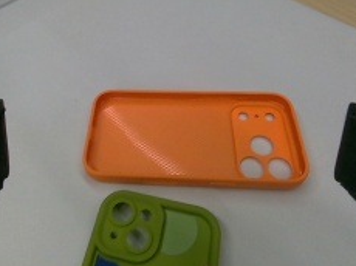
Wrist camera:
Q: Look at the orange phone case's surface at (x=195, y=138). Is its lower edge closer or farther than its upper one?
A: Closer.
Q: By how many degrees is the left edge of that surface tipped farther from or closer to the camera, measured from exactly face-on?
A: Closer to the camera by 6 degrees.
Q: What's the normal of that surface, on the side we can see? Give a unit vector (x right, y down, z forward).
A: [0.05, -0.51, -0.86]
